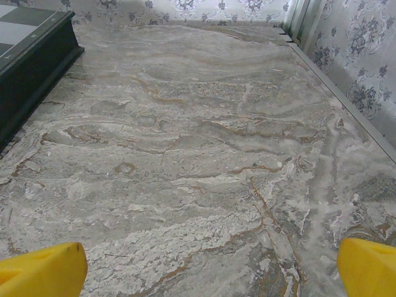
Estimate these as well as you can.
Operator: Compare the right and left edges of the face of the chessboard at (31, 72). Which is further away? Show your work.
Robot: Normal (right, down, forward): (0.99, 0.11, -0.01)
Result: right
